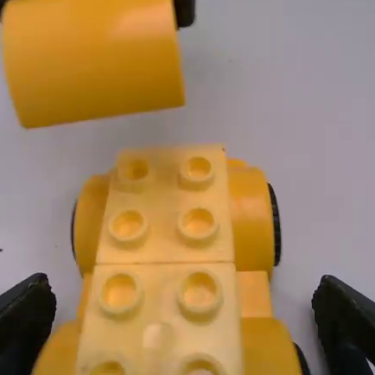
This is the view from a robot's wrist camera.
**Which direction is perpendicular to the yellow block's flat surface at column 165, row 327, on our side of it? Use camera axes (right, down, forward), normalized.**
x=-0.03, y=-0.63, z=-0.77

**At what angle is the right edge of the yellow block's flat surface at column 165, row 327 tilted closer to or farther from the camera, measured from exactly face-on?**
Closer to the camera by 5 degrees

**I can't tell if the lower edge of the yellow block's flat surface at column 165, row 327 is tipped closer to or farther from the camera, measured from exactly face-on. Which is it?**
Closer to the camera

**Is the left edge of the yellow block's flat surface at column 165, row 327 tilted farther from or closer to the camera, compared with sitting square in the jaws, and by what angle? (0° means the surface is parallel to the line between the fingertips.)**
Farther from the camera by 2 degrees

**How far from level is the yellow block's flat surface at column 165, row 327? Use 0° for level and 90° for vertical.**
3 degrees

